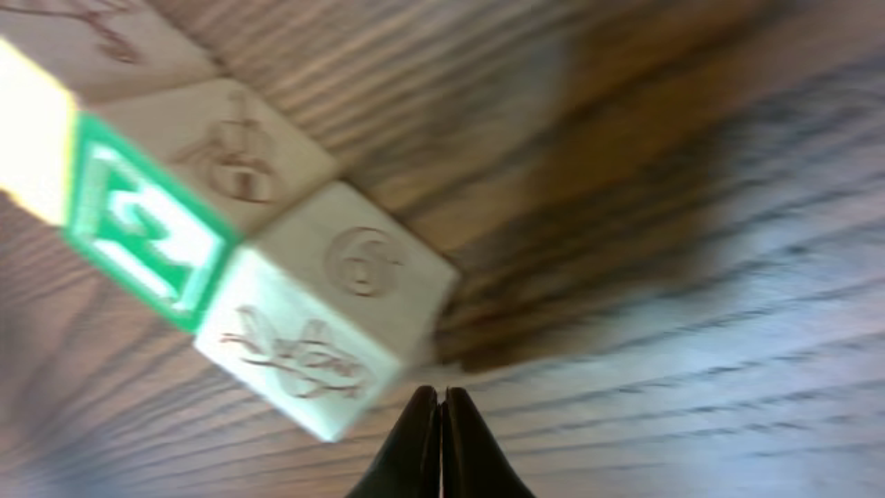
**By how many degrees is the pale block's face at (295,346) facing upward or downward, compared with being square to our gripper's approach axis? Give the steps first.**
Normal (right, down, forward): [-0.20, 0.34, -0.92]
Fingers: [0.00, -0.42, 0.91]
Result: 4° up

